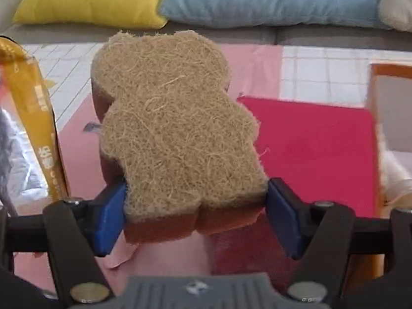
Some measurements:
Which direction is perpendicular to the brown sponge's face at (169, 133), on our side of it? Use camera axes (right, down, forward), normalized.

x=0.09, y=-0.56, z=-0.82

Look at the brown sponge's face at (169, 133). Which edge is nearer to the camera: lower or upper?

The lower edge.

